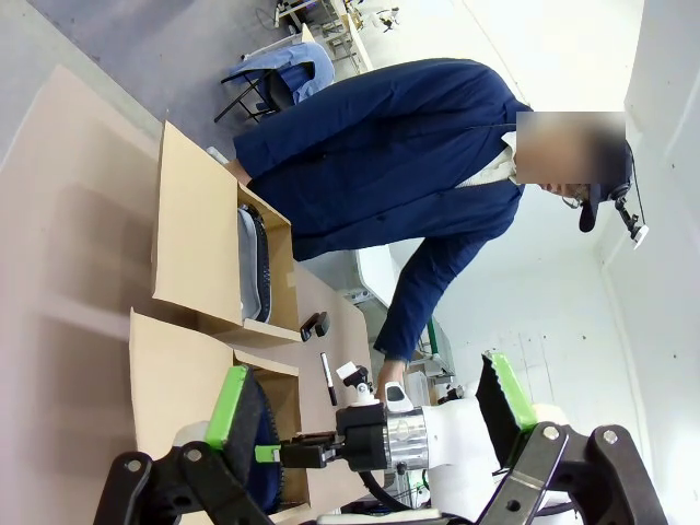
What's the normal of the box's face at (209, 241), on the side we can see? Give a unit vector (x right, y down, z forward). x=0.94, y=-0.24, z=-0.25
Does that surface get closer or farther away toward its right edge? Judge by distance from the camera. farther away
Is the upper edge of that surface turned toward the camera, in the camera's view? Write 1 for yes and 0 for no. 0
